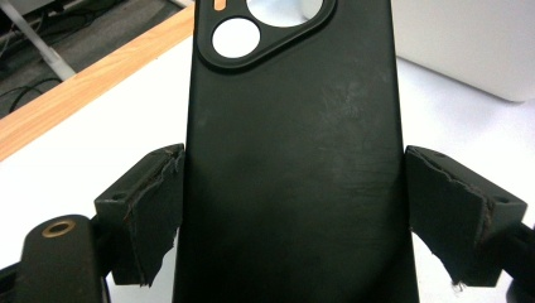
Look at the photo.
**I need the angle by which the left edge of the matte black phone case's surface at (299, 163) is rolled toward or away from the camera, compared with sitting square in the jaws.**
Toward by 2 deg.

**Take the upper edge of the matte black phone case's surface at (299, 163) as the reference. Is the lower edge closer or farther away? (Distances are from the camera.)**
Closer.

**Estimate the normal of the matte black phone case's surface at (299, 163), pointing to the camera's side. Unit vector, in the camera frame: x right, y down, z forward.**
[0.03, -0.18, -0.98]

